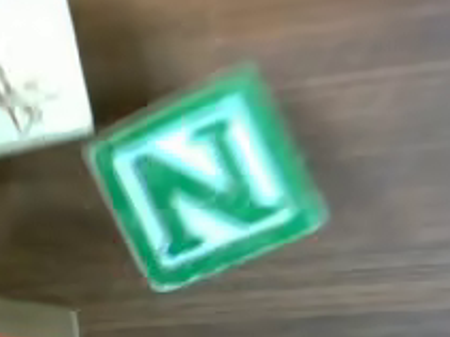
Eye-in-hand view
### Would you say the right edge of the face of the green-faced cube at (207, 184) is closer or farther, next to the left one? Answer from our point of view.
farther

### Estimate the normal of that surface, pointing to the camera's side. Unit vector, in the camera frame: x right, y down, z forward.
x=0.19, y=0.06, z=-0.98

